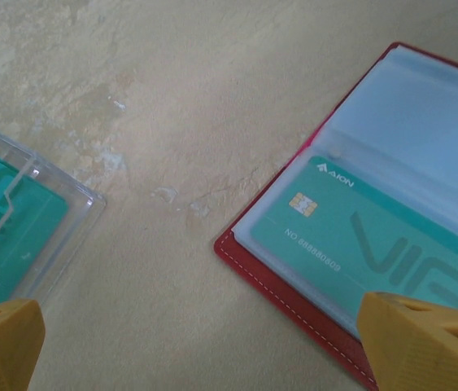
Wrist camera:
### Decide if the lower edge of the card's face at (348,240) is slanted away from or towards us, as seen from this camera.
towards us

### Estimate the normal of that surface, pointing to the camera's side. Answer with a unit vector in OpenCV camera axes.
(-0.12, -0.39, -0.91)

